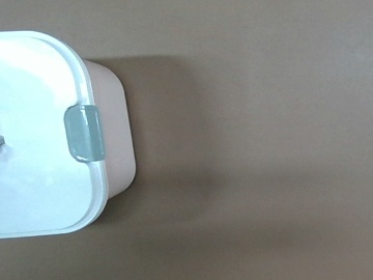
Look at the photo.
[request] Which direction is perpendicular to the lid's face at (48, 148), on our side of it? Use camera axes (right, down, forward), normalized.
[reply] [-0.32, 0.09, -0.94]
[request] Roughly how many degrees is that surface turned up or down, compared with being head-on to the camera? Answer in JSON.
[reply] {"direction": "down", "degrees": 8}
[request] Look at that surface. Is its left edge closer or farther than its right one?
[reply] farther
